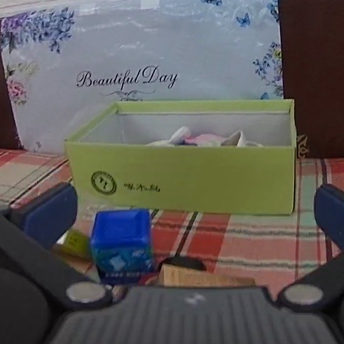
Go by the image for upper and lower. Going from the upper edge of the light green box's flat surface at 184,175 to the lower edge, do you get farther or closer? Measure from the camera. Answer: Farther.
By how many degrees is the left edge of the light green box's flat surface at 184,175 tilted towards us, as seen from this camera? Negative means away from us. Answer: -17
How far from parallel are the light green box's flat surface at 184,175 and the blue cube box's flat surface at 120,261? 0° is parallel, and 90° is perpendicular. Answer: 20 degrees.
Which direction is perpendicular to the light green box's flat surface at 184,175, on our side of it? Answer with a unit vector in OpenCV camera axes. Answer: [-0.28, 0.50, -0.82]
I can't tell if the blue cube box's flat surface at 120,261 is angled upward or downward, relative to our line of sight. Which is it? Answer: Downward.
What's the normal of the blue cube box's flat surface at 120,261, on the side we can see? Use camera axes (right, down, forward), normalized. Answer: [0.05, 0.41, -0.91]
